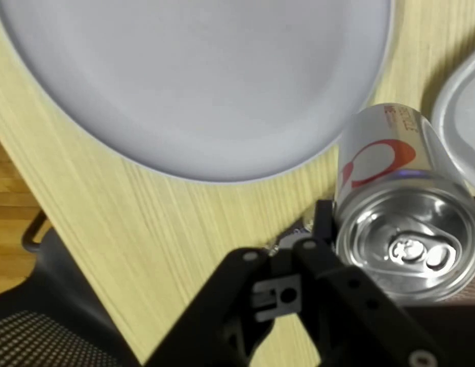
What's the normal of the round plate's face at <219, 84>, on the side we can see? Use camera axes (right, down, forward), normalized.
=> [-0.23, 0.53, -0.82]
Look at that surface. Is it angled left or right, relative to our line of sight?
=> Left.
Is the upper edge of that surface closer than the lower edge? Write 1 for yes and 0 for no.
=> 1
